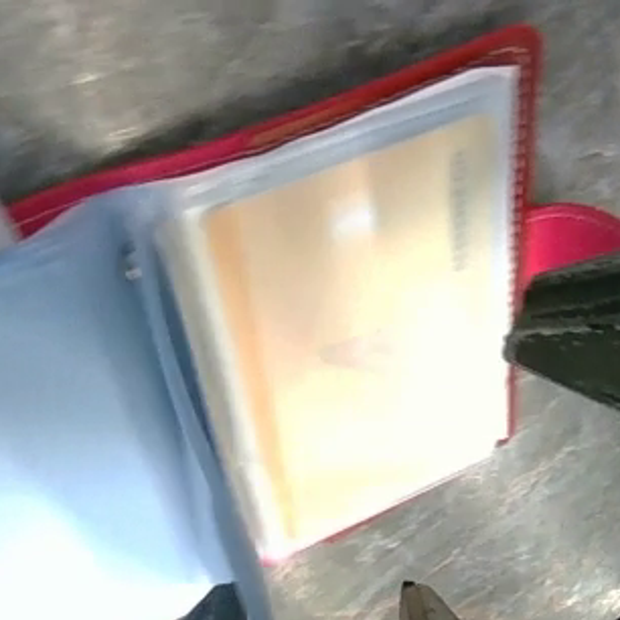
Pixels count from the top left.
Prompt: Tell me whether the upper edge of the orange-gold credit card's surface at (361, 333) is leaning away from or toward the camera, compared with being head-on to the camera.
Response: toward

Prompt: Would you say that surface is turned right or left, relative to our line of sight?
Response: right

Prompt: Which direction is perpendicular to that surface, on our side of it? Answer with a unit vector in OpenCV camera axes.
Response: x=0.46, y=0.48, z=-0.74

